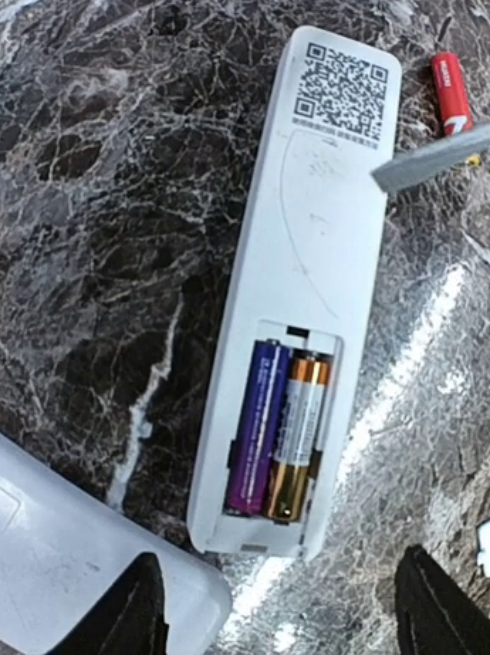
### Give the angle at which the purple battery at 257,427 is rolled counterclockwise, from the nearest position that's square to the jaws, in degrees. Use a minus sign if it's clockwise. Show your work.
Ends: upper 272,341; lower 242,513
Axis, lower to upper (right, down, forward): (0.18, -0.98, 0.03)
Fingers: (0.05, -0.43, 0.90)
Result: -12

